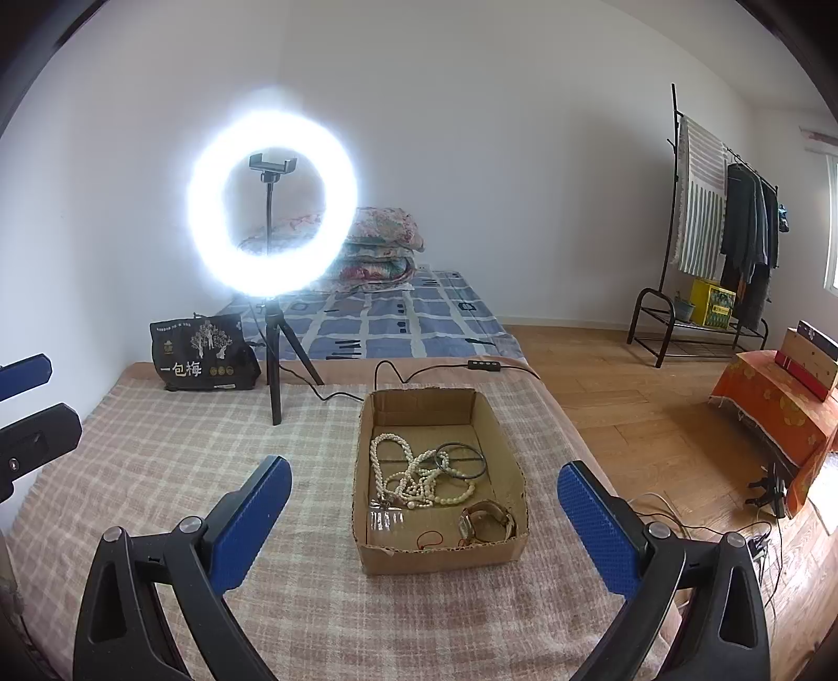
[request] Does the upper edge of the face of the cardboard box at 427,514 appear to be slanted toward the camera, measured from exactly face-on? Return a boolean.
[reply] false
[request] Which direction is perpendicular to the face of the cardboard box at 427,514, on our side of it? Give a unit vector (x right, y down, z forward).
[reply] (0.02, -0.92, -0.39)
